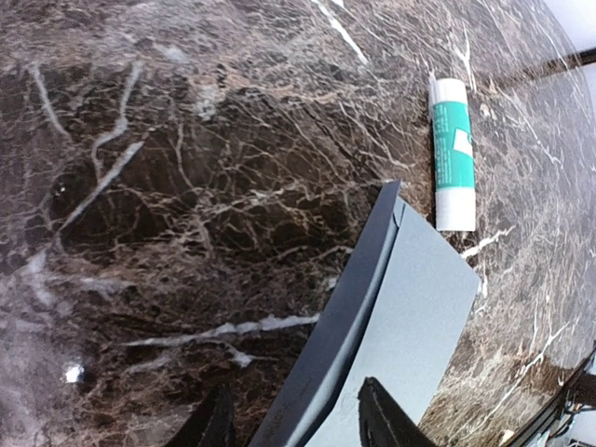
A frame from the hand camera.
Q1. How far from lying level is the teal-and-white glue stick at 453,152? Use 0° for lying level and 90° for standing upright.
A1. 1 deg

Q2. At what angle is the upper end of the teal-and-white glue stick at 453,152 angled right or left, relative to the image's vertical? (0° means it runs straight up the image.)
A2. left by 5 deg

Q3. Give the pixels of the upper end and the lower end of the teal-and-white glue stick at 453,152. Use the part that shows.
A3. 443,75 and 456,230

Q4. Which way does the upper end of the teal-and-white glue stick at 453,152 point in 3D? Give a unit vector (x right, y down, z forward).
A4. [0.02, -1.00, 0.05]

